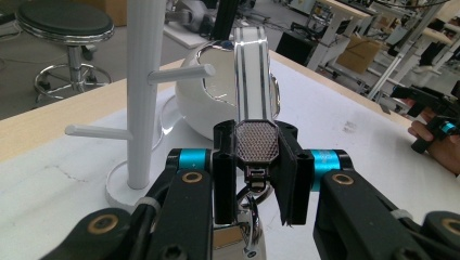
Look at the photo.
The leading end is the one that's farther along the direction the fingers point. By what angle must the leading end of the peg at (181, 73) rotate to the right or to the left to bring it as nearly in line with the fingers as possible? turn it 50 deg right
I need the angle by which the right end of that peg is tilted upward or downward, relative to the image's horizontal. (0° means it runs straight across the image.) 8 deg up
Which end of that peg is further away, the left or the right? left
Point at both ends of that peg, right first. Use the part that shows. (214, 69) and (147, 78)
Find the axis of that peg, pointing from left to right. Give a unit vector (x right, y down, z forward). (0.76, 0.07, -0.64)
